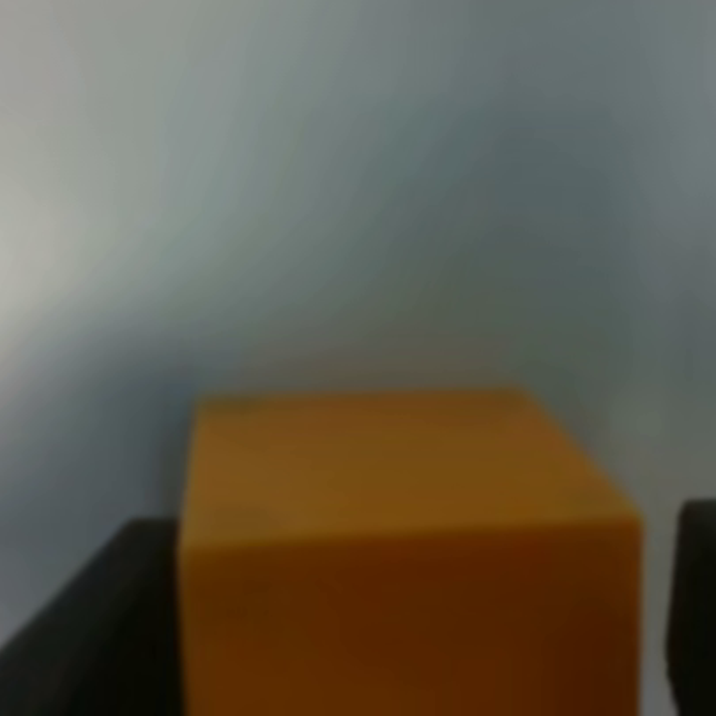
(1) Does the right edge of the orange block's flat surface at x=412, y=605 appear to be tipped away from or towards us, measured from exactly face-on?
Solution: Away.
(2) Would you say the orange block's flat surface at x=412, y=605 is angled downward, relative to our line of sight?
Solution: Yes.
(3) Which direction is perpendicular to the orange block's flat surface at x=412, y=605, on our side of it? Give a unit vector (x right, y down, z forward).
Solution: (0.11, 0.17, -0.98)
